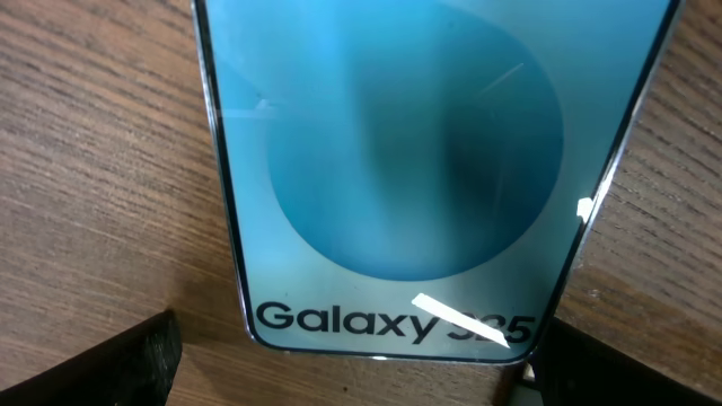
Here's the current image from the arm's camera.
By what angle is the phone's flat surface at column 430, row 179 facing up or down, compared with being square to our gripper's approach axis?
Down by 2 deg.
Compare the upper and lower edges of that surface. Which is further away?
Lower.
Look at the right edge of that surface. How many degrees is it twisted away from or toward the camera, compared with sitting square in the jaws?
Toward by 1 deg.
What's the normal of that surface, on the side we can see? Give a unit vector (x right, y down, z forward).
[-0.02, 0.46, -0.89]
